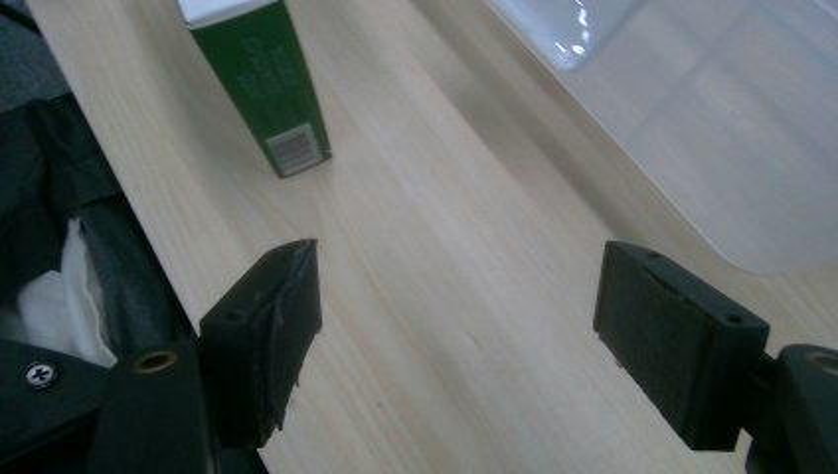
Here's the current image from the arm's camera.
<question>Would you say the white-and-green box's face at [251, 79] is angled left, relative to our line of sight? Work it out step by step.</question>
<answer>Normal (right, down, forward): (0.47, 0.85, -0.25)
Result: no</answer>
